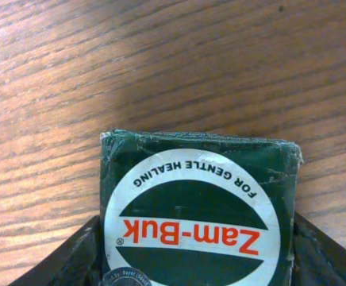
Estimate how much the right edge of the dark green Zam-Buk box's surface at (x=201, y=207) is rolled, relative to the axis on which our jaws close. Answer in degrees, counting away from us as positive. -4
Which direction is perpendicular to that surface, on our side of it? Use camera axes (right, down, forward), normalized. [-0.12, 0.02, -0.99]
